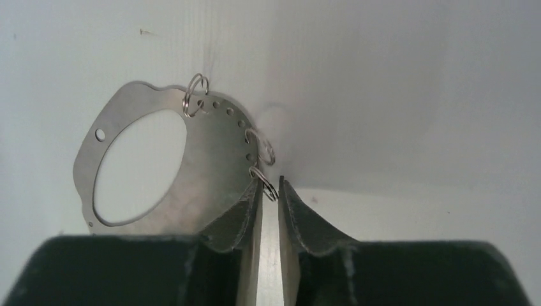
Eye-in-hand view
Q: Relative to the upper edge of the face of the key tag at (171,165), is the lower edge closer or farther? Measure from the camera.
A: Farther
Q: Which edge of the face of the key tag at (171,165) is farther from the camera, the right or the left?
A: The left edge
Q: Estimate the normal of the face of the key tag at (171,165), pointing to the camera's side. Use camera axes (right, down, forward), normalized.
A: [-0.30, 0.26, -0.92]
